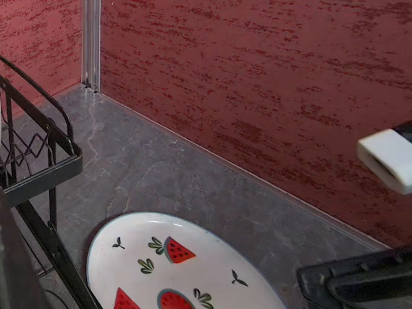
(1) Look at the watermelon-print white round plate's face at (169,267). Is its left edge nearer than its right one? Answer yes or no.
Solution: yes
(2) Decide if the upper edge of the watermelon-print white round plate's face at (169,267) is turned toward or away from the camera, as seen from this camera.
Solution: away
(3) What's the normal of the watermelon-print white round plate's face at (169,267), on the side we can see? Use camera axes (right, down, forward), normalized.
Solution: x=0.21, y=-0.74, z=-0.64
